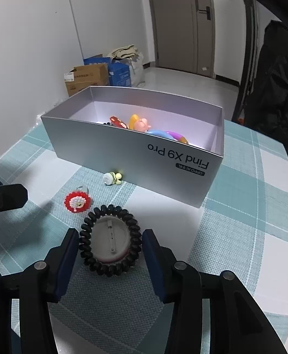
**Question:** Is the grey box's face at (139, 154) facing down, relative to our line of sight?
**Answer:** yes

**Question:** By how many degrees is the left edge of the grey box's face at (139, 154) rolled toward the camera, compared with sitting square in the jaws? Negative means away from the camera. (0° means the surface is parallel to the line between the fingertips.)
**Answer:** -31

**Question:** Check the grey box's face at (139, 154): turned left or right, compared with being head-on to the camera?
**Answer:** left

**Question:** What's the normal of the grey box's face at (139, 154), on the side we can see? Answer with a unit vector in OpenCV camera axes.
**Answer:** x=-0.40, y=0.67, z=-0.63

